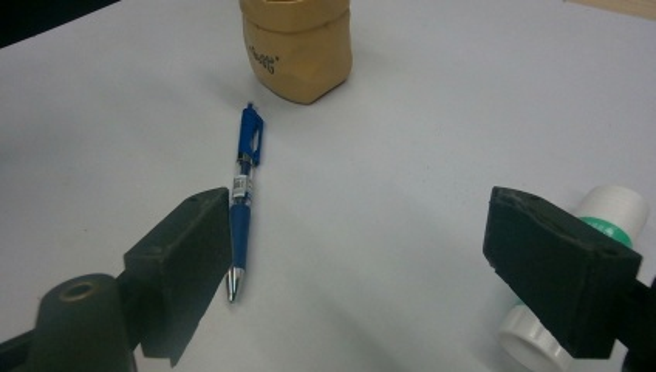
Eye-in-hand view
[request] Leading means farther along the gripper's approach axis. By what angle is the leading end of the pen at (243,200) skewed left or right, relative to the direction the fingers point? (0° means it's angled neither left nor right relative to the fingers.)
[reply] 5 degrees left
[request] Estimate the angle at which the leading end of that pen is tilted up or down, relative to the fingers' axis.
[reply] 35 degrees up
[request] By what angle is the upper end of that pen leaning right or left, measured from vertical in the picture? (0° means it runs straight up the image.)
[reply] 5 degrees right
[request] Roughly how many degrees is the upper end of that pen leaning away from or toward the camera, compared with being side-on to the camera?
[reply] 38 degrees away
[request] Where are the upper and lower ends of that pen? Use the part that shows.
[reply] (252,103) and (234,301)
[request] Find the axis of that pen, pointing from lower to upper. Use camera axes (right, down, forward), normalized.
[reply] [-0.07, -0.80, 0.60]
